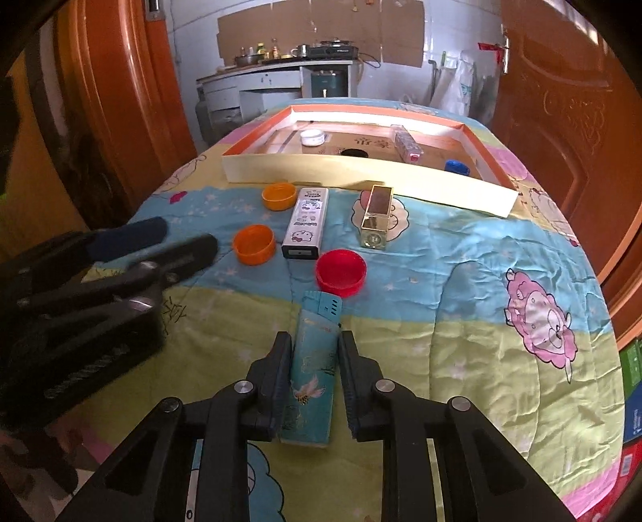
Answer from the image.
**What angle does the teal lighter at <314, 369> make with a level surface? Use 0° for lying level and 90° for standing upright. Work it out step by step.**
Ends: lower <303, 446>; upper <324, 291>
Axis, upper to lower (right, down, forward): (-0.11, 0.77, -0.62)
Up: (-0.05, -0.67, -0.74)
Result: 3°

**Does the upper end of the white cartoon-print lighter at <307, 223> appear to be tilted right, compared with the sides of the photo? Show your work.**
Ends: upper <316, 185>; lower <298, 261>
Result: yes

